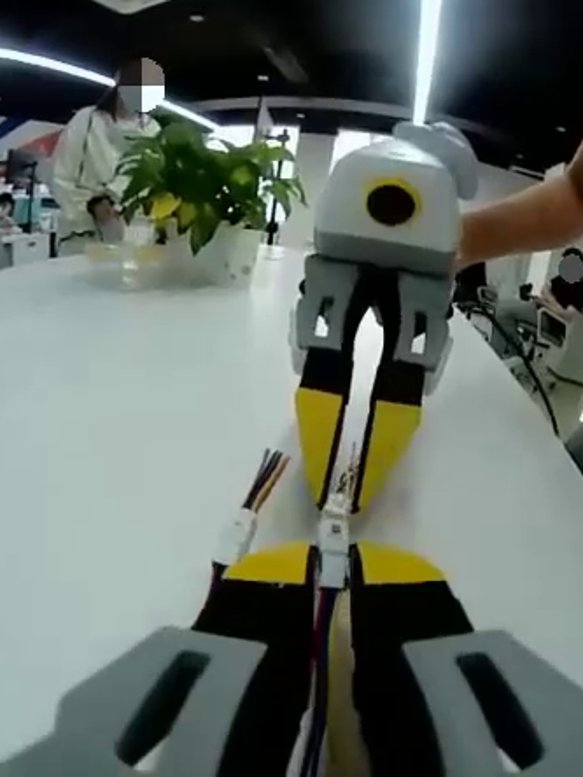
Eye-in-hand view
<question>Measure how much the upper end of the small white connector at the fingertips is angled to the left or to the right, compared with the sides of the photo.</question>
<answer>right by 3°</answer>
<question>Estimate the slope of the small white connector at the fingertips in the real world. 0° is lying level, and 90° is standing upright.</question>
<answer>4°</answer>
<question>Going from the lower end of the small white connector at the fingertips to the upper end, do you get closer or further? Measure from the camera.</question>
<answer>further</answer>
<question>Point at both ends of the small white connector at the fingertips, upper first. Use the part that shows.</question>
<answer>(336,492) and (331,588)</answer>
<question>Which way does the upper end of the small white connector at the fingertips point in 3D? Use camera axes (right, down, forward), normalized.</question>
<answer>x=0.14, y=-0.35, z=0.93</answer>
